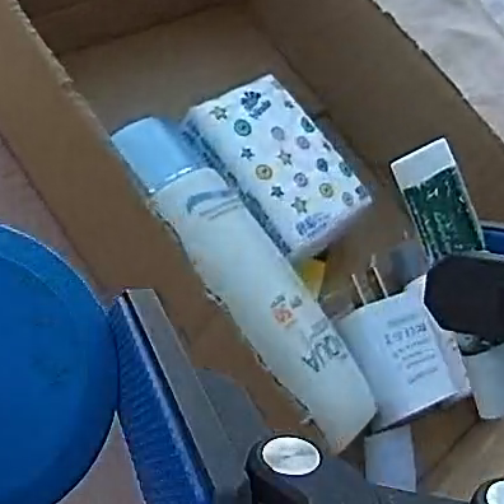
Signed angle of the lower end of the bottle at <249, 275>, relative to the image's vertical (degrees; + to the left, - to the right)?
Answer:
-36
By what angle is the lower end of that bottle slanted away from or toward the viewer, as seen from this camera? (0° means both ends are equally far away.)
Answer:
Toward by 6 degrees
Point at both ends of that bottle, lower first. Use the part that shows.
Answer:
<362, 433> and <131, 119>
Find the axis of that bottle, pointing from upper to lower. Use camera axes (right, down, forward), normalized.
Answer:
(0.60, 0.79, -0.12)
